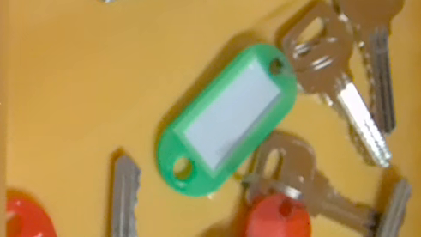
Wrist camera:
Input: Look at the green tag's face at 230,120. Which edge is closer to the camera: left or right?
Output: the left edge
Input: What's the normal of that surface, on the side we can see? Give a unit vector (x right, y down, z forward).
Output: (0.50, 0.08, -0.86)
